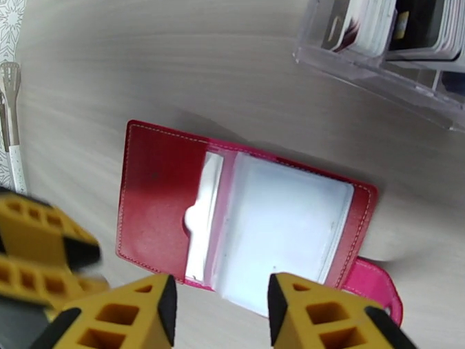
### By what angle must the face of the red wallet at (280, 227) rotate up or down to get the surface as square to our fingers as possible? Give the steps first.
Normal (right, down, forward): [-0.50, 0.13, -0.86]
Fingers: [-0.02, -0.55, 0.84]
Result: Turn it down by 25 deg

